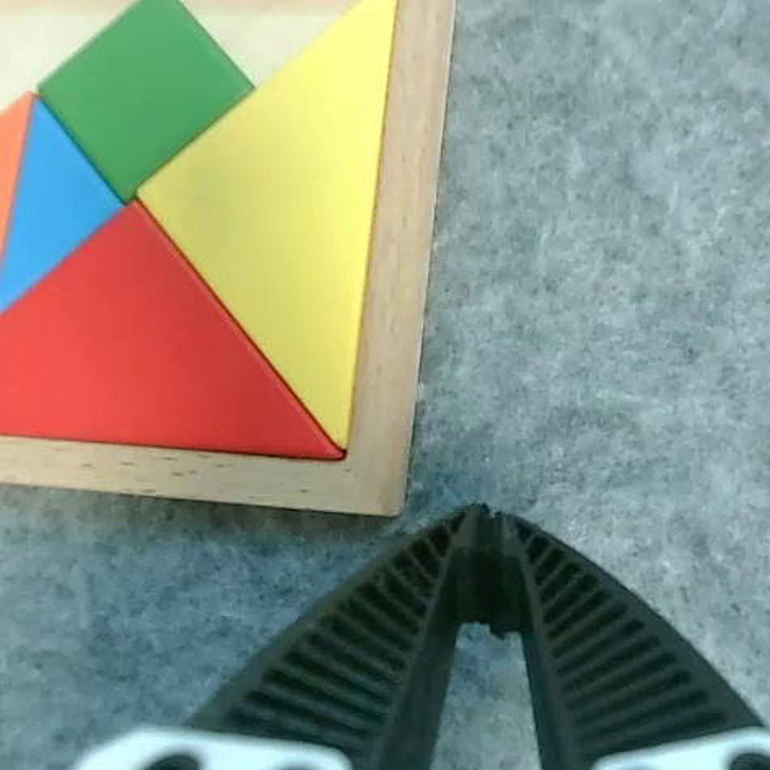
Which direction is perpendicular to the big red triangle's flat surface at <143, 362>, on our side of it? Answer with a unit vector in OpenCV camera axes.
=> (-0.30, -0.15, -0.94)
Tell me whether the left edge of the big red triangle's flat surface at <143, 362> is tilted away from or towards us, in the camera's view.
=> away from us
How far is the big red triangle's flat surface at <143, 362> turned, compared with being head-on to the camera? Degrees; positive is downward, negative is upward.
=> -12
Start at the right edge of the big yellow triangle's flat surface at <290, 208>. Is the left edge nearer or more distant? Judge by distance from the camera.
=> more distant
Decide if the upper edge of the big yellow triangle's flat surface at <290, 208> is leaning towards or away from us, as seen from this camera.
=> away from us
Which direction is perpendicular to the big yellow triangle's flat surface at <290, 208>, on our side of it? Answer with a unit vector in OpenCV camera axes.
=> (-0.27, -0.16, -0.95)
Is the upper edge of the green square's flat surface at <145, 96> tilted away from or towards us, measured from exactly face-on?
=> away from us
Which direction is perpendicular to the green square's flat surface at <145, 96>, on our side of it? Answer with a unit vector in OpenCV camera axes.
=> (-0.28, -0.17, -0.95)
